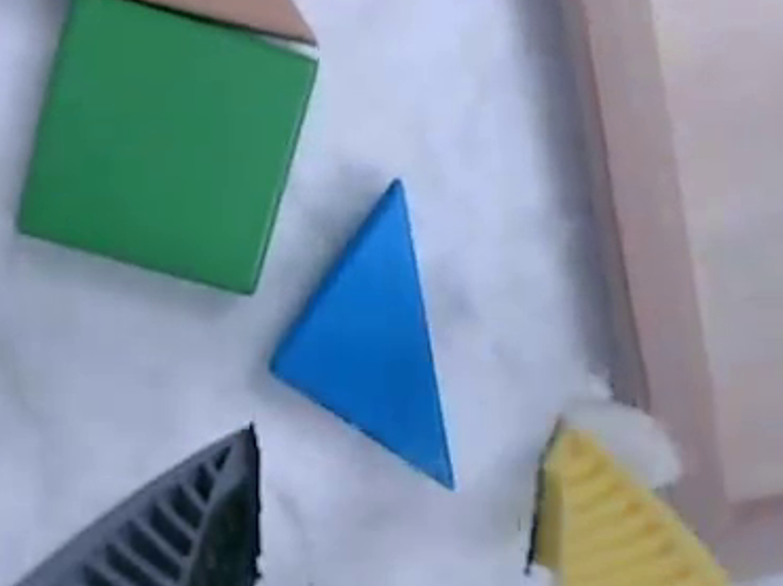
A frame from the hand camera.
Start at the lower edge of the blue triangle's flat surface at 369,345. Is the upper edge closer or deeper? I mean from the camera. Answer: closer
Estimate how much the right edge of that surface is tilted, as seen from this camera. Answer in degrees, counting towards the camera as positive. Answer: -5
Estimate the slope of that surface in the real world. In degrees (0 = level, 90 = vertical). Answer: 1 degree
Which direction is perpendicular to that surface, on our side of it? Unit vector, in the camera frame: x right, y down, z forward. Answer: x=0.12, y=0.16, z=-0.98
